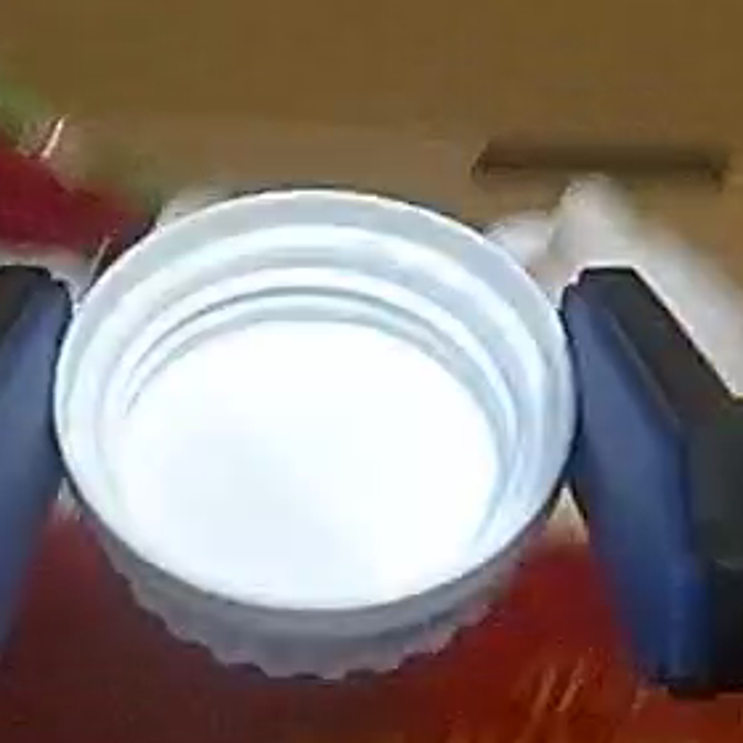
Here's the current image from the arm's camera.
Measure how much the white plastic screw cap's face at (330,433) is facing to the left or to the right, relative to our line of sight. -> 2 degrees right
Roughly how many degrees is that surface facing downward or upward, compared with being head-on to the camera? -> 27 degrees up
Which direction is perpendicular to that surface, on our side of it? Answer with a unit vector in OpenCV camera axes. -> (0.04, -0.49, -0.87)
